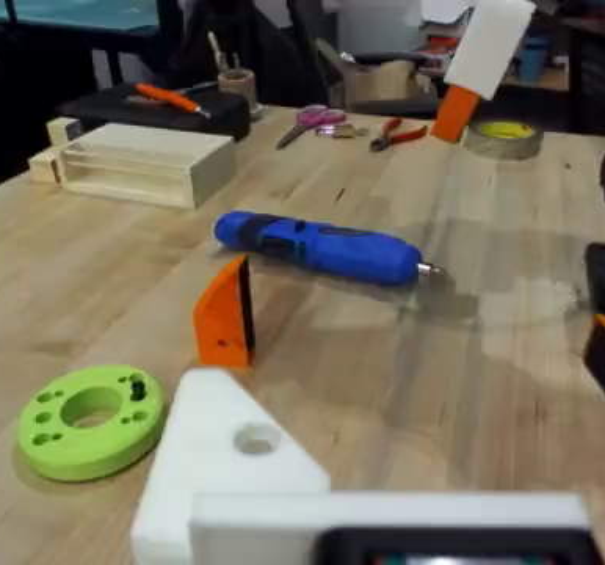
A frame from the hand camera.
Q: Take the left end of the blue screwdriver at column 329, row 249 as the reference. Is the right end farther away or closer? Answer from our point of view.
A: Closer.
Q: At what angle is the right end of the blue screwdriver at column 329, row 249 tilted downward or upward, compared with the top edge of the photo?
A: 12° down.
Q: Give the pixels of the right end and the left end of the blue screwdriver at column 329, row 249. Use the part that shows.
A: column 442, row 273 and column 215, row 225
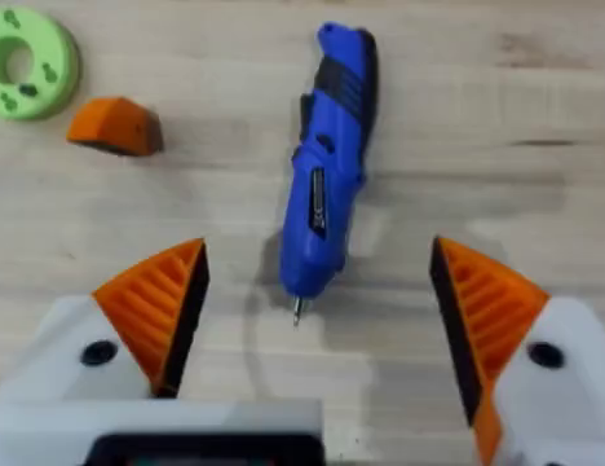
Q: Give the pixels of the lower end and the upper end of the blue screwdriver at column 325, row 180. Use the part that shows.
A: column 295, row 325 and column 357, row 27
